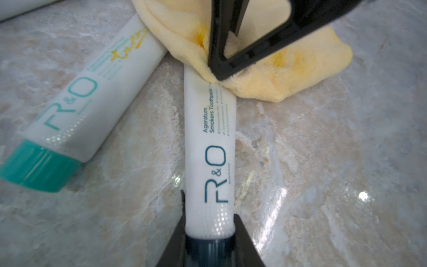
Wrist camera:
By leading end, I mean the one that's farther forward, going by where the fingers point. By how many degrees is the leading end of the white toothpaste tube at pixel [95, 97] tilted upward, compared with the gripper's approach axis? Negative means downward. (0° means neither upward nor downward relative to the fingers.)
37

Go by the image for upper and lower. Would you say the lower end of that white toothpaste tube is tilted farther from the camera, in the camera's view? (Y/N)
N

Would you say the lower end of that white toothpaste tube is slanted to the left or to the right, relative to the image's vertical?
left

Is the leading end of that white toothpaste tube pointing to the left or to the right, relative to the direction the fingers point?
right

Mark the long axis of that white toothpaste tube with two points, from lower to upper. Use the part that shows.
[27, 187] and [149, 27]

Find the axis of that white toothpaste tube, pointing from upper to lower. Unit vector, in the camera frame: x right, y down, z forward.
[-0.30, 0.86, -0.42]

